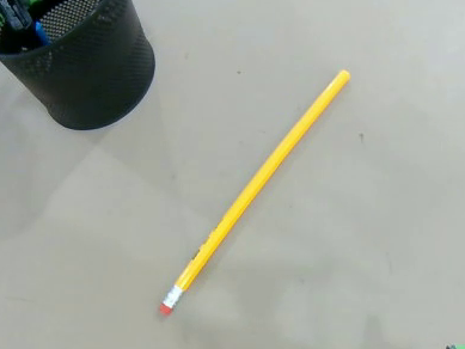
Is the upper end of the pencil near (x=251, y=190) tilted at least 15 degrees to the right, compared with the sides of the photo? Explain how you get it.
Ends: upper (x=347, y=71); lower (x=162, y=313)
Result: yep
